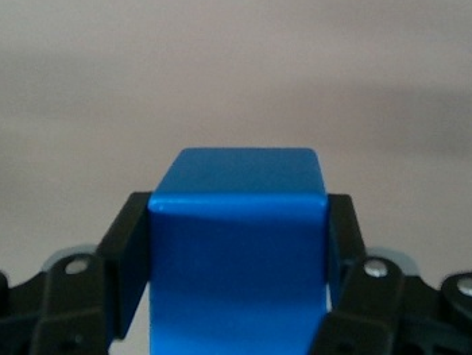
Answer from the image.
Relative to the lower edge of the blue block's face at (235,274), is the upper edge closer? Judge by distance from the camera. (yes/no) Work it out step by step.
Normal (right, down, forward): (-0.09, 0.31, -0.94)
Result: yes

